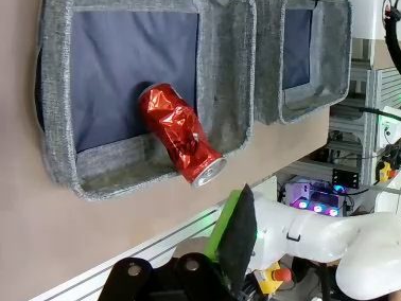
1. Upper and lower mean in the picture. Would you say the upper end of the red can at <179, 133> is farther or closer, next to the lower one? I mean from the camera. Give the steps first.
Ends: upper <149, 86>; lower <212, 179>
Axis, lower to upper (right, down, forward): [-0.56, -0.78, 0.28]
Result: farther
